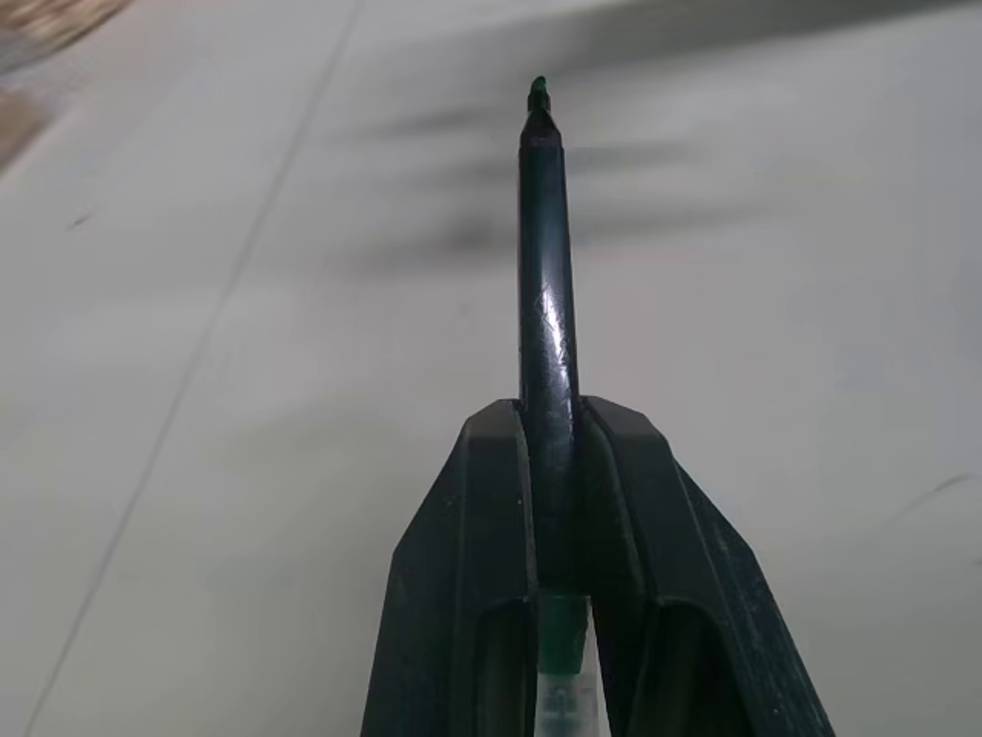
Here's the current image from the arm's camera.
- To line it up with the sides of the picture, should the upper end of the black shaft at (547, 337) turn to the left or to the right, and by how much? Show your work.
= Ends: upper (539, 77); lower (555, 587)
Result: turn it 2° right
